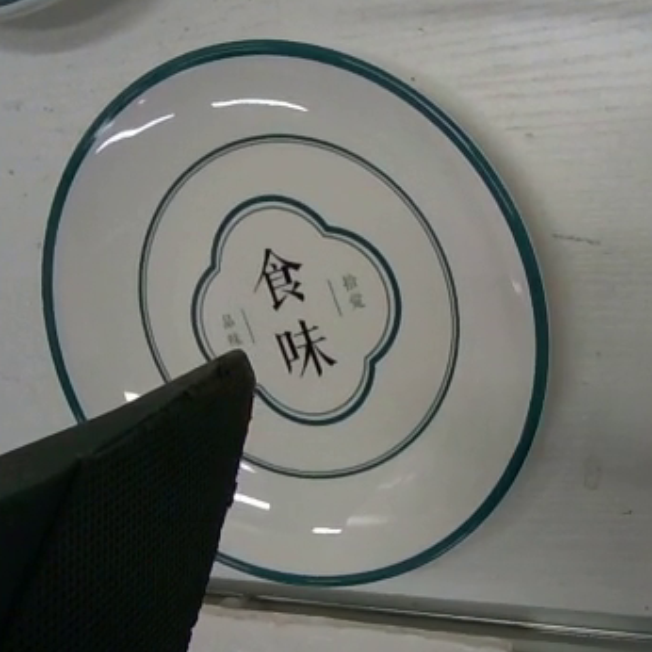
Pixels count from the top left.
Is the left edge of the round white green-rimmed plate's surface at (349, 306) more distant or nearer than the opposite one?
more distant
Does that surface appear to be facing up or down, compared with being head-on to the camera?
down
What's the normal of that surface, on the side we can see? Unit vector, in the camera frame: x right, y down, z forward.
(-0.45, 0.24, -0.86)
